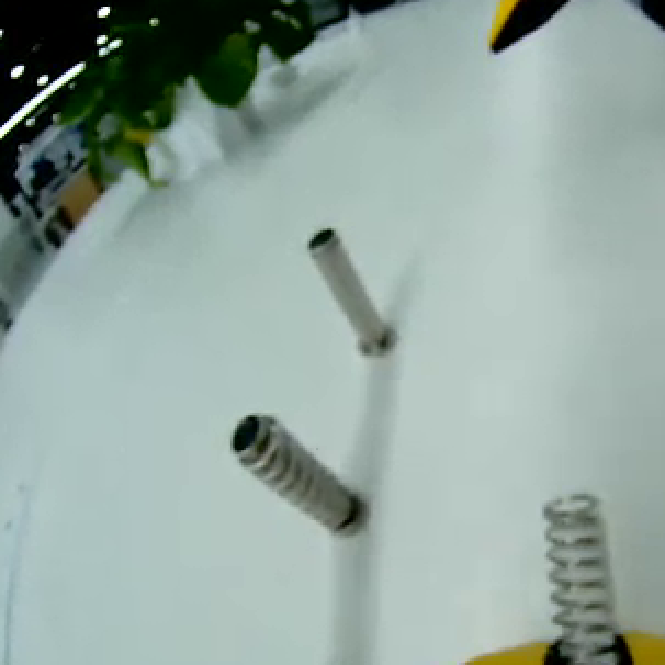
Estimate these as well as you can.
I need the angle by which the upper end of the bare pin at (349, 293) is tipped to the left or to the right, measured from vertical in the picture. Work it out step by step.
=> Ends: upper (317, 232); lower (384, 353)
Result: Left by 29 degrees
